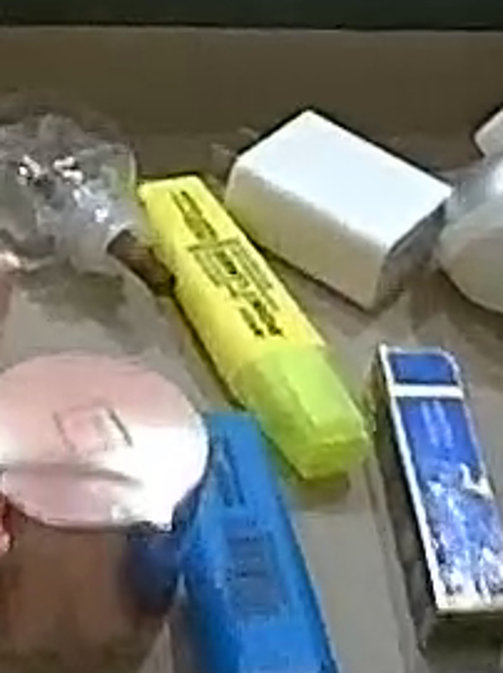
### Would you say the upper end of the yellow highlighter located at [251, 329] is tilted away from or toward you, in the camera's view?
Away.

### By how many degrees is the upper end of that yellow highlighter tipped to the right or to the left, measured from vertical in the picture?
32° left.

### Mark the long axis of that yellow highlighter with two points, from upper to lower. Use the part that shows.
[154, 175] and [348, 483]

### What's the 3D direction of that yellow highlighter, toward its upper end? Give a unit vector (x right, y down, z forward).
x=-0.41, y=-0.65, z=0.64

